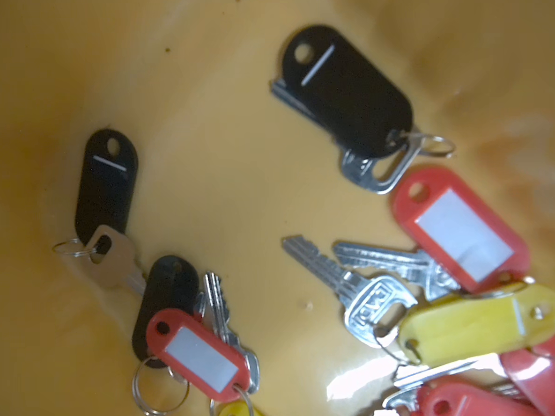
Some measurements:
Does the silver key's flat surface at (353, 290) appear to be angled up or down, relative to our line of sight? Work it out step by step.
Normal (right, down, forward): x=-0.07, y=0.07, z=-0.99
Result: down
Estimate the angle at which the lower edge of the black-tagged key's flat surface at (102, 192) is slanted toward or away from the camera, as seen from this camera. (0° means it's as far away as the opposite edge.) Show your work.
Normal (right, down, forward): x=-0.07, y=0.09, z=-0.99
Result: 4° away
